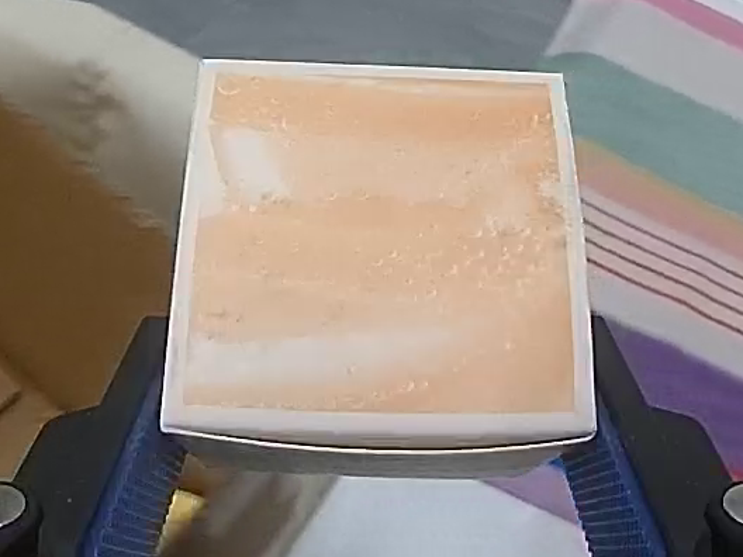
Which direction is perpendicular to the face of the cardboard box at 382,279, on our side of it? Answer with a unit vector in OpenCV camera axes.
[0.05, -0.33, -0.94]

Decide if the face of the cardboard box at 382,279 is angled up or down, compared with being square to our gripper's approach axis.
Up.

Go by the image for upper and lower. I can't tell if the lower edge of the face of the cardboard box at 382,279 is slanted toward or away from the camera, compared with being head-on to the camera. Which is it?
Toward the camera.

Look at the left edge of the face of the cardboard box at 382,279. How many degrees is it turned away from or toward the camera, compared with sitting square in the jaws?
2 degrees toward the camera.

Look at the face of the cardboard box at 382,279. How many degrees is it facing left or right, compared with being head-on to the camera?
4 degrees right.

